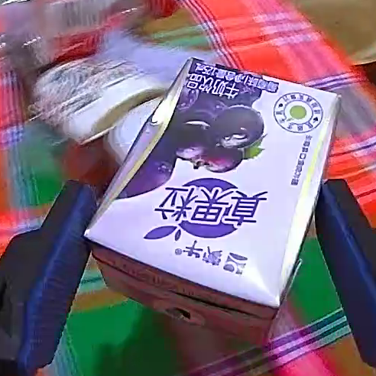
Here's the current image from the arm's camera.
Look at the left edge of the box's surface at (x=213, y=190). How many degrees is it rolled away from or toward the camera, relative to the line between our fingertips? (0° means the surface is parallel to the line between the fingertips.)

Away by 3 deg.

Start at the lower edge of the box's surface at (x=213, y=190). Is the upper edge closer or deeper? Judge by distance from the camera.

Deeper.

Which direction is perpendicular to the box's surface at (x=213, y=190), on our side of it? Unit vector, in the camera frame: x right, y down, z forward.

[-0.08, -0.54, -0.84]

